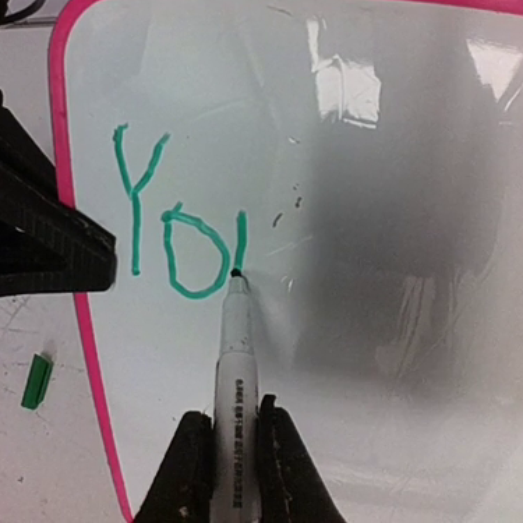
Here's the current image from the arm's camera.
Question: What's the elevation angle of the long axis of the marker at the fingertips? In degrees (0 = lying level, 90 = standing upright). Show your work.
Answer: Ends: lower [236, 522]; upper [236, 269]
Axis, upper to lower (right, down, forward): [0.05, 0.54, -0.84]
Up: [-0.14, -0.47, -0.87]
Result: 28 degrees

